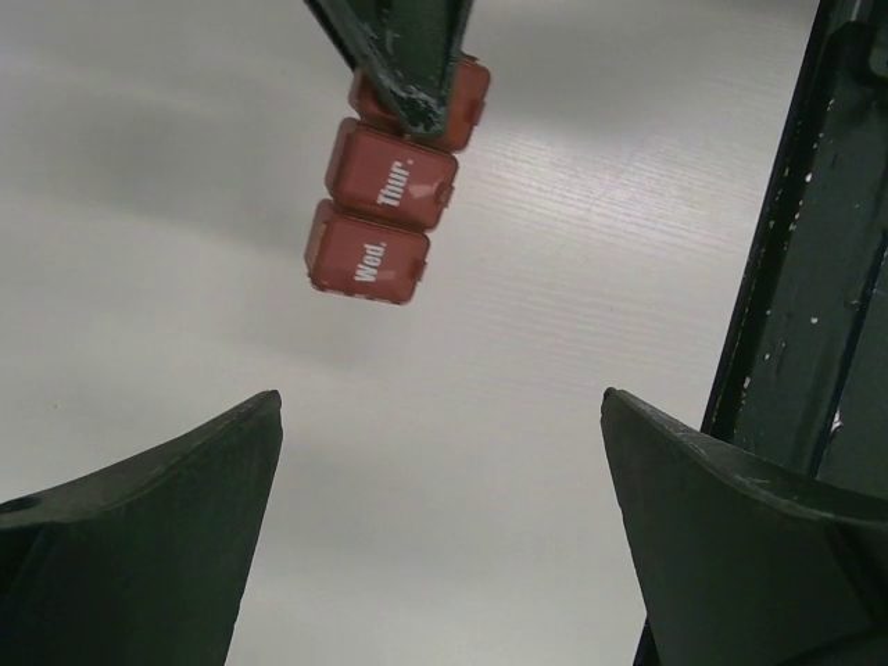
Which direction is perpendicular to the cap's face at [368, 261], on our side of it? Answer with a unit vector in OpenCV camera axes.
(0.33, 0.44, -0.84)

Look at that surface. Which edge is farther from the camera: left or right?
the right edge

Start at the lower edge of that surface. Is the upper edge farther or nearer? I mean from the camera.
nearer

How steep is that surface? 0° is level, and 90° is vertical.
30°

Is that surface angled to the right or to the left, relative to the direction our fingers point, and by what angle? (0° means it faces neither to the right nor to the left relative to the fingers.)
to the right by 21°

